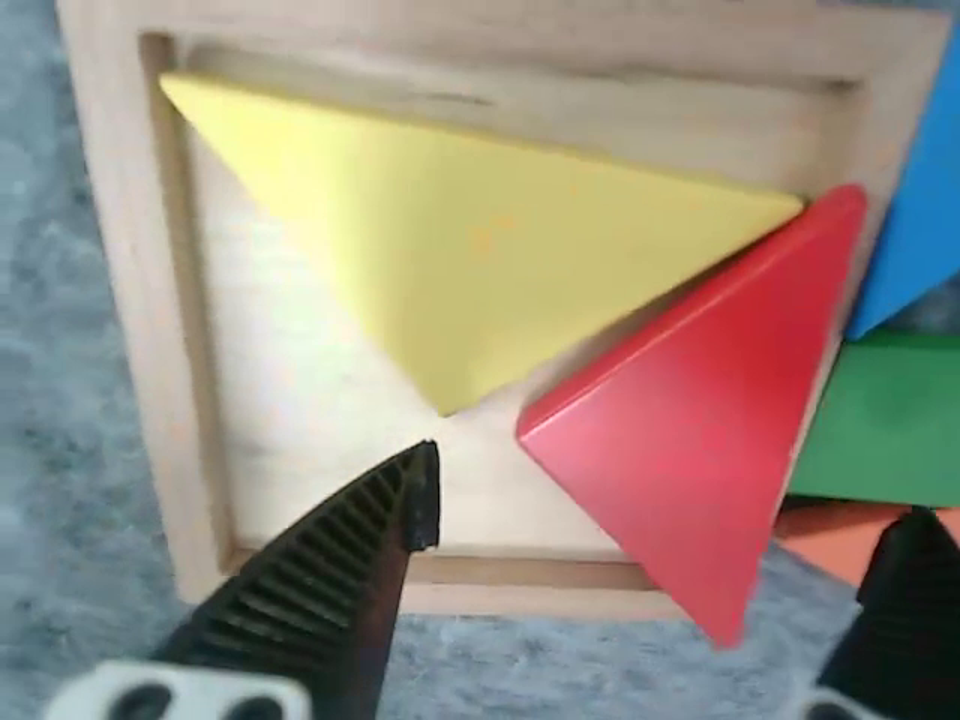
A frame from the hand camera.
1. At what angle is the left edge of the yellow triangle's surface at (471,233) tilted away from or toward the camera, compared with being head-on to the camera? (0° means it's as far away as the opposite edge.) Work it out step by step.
Normal (right, down, forward): [-0.04, 0.51, -0.86]
Result: away by 3°
